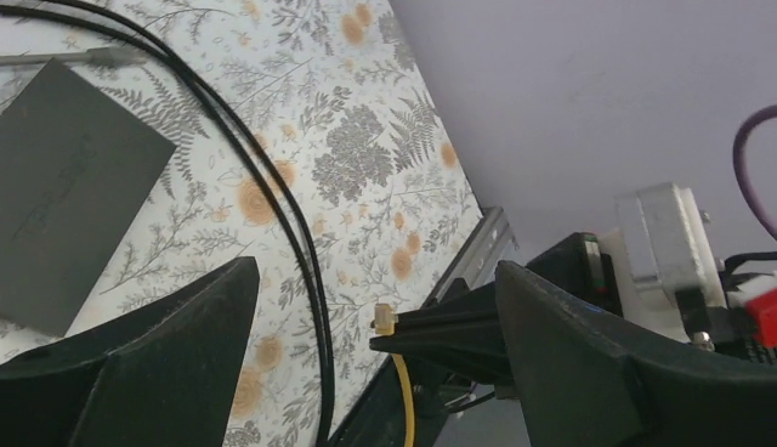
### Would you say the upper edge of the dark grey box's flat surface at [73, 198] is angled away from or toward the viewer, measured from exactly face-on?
away

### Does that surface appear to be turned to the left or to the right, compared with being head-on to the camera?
right

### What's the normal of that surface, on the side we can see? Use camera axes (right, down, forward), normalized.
x=0.77, y=-0.15, z=-0.62

